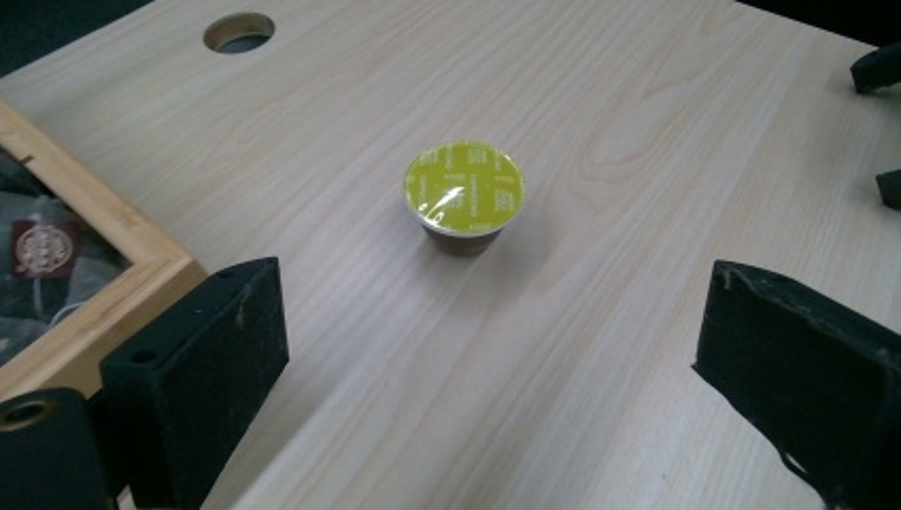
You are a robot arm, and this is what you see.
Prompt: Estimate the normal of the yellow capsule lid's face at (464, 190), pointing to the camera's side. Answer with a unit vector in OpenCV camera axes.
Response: [-0.01, -0.48, -0.88]

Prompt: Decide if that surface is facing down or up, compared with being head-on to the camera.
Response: Up.

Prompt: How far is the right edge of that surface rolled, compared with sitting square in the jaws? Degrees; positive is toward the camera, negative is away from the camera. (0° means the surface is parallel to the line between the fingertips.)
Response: 1

